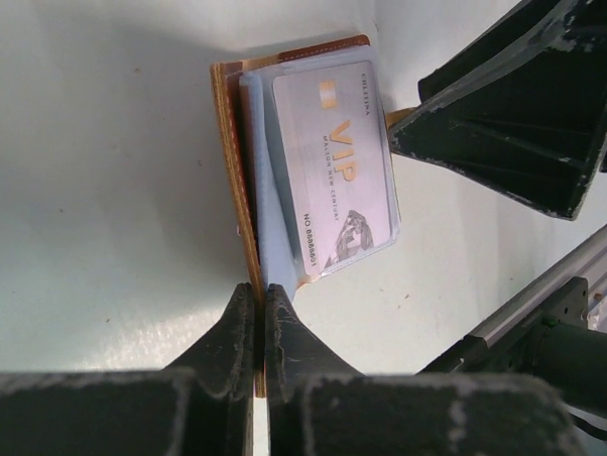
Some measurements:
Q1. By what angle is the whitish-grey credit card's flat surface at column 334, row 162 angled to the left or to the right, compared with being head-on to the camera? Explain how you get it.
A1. Normal (right, down, forward): [0.62, 0.11, -0.78]
Result: To the right by 42°

